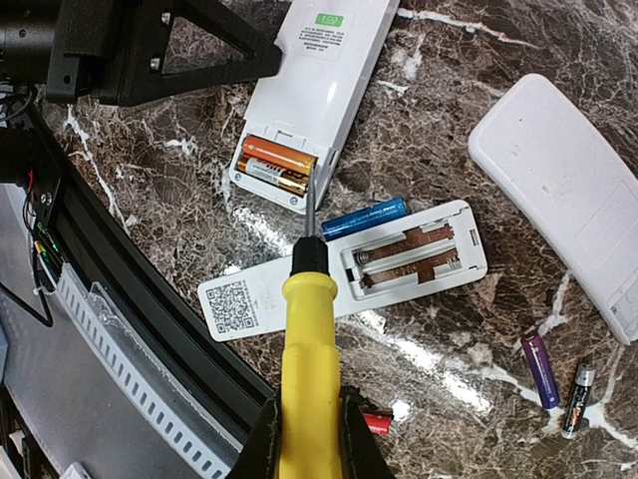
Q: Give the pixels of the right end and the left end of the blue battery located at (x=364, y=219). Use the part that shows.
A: (x=405, y=205) and (x=323, y=233)
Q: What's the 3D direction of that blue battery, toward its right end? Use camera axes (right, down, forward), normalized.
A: [0.89, -0.30, -0.35]
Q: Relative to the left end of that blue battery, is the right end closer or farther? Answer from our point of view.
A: Closer.
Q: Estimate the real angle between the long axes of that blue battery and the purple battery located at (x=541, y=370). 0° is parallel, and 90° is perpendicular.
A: 81°.
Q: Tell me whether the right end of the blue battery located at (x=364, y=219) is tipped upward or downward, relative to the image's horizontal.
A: Upward.
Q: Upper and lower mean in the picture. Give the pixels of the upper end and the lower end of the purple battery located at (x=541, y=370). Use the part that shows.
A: (x=529, y=333) and (x=552, y=408)
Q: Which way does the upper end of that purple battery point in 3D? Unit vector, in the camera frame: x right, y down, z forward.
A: [-0.42, -0.90, 0.13]
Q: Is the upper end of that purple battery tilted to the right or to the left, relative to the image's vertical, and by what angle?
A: To the left by 17°.
